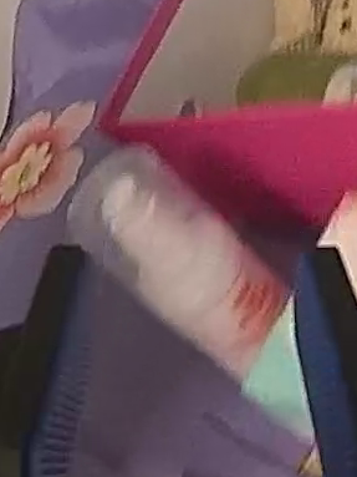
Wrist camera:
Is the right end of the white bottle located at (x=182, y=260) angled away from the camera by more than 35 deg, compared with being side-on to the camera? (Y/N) N
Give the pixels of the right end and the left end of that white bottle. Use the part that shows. (x=274, y=348) and (x=92, y=170)
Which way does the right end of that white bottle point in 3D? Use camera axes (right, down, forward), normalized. (0.67, 0.67, 0.33)
